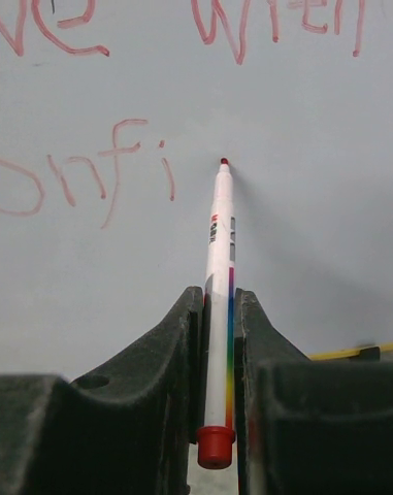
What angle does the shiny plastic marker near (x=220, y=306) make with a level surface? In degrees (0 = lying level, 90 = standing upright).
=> 35 degrees
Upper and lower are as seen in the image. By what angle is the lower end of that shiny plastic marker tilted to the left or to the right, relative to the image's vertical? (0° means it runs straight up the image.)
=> 1 degree to the left
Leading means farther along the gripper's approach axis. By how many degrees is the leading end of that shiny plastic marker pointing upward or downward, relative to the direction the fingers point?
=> 12 degrees downward
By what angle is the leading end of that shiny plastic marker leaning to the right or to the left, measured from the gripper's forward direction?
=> 1 degree to the left
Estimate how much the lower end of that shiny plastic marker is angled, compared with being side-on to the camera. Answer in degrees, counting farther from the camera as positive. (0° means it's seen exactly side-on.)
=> -51
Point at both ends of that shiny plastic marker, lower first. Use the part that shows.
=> (x=216, y=468) and (x=224, y=158)
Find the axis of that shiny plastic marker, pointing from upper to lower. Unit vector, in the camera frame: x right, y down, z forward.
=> [-0.06, 0.62, -0.78]
